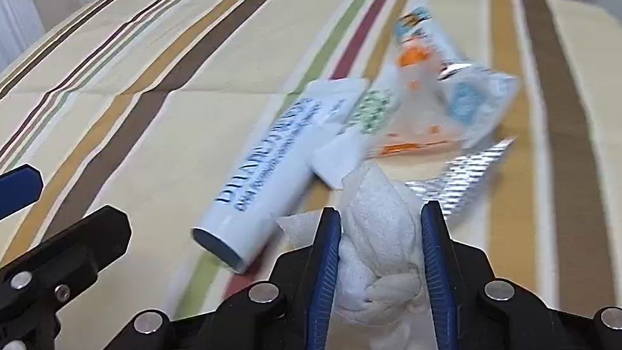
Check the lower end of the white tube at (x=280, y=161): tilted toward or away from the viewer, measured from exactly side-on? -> Toward the viewer.
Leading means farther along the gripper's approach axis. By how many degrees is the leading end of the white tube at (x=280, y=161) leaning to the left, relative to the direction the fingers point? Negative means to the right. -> -18
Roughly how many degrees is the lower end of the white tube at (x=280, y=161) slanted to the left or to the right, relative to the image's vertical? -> To the left by 36°.
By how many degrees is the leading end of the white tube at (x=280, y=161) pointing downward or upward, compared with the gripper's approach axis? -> Upward by 21°.
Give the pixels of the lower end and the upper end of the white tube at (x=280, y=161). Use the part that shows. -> (x=213, y=255) and (x=351, y=69)
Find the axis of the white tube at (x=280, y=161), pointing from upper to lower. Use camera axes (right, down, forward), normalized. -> x=-0.41, y=0.65, z=-0.64
